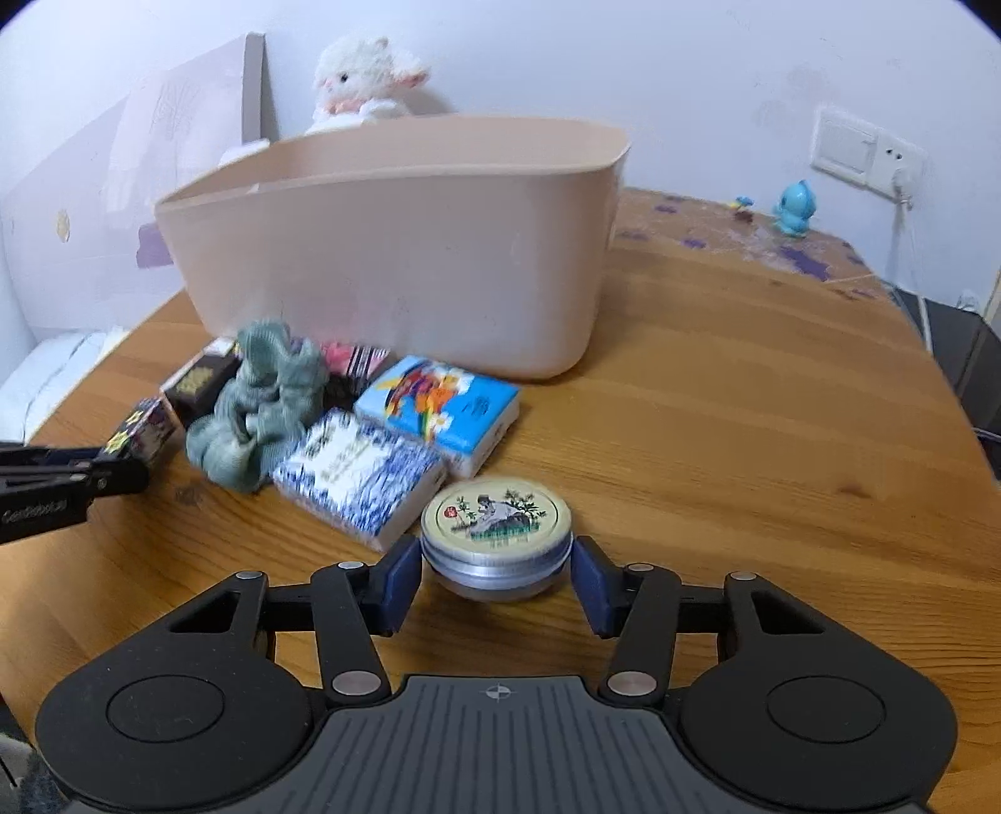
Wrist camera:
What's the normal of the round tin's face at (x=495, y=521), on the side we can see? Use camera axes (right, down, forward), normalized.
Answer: x=0.02, y=-0.88, z=-0.47
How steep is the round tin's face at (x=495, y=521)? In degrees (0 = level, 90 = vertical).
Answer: 14 degrees
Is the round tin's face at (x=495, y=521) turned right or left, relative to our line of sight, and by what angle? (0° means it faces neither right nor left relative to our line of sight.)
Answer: right by 1 degree
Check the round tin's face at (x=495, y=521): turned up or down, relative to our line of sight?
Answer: up
